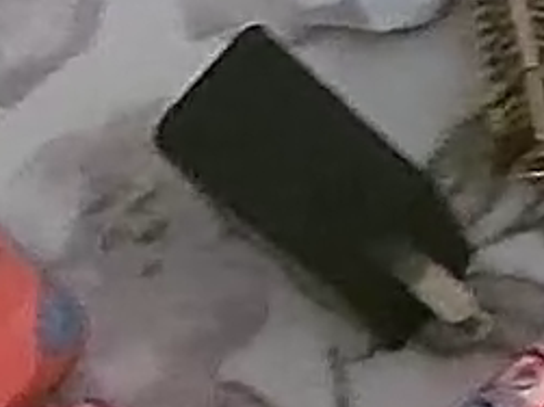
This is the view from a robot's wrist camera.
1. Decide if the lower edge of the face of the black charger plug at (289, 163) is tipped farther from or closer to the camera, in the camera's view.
closer
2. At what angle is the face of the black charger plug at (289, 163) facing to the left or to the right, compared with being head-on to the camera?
left by 18 degrees
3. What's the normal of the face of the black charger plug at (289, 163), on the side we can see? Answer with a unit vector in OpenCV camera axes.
[-0.31, -0.36, -0.88]
